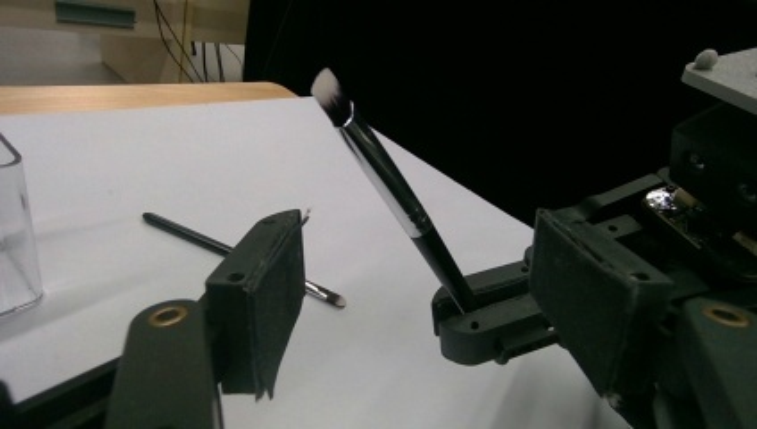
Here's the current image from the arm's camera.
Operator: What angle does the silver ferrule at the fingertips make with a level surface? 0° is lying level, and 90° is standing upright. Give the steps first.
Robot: Ends: lower (x=424, y=233); upper (x=344, y=113)
Axis, upper to lower (right, down, forward): x=0.46, y=0.61, z=0.65
Up: x=0.33, y=-0.78, z=-0.53
Result: 42 degrees.
